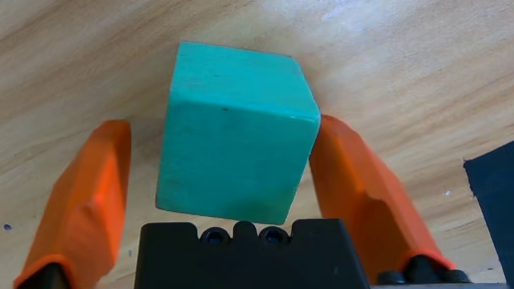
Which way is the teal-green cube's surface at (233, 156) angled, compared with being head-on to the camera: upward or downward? downward
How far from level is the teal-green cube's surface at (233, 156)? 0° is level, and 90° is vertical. 1°
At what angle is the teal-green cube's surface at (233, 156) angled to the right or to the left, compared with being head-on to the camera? to the right by 3°
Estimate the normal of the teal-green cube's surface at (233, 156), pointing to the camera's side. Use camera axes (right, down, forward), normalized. (0.09, 0.55, -0.83)
